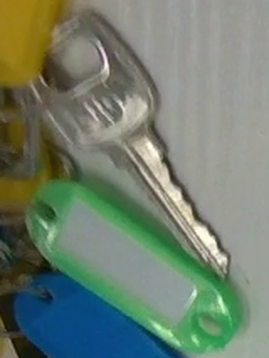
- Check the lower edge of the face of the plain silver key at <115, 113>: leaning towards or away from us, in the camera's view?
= Away
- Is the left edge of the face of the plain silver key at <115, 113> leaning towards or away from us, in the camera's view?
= Away
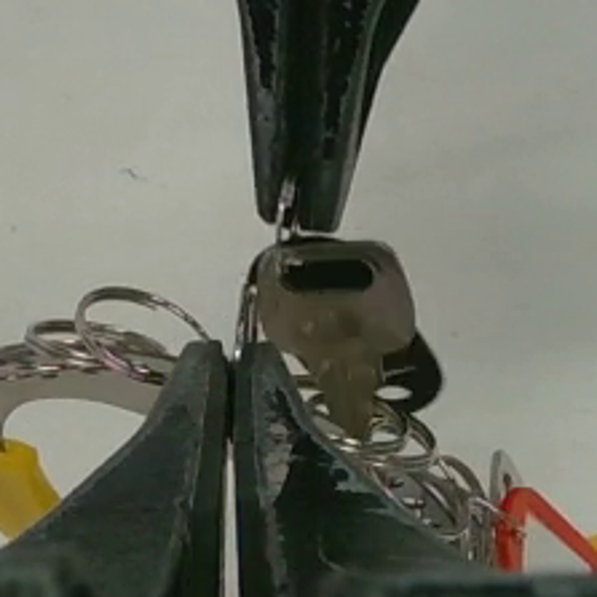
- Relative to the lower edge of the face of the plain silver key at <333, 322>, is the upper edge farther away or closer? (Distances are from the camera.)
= Closer
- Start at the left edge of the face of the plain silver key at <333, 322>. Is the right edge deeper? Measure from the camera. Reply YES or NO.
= YES
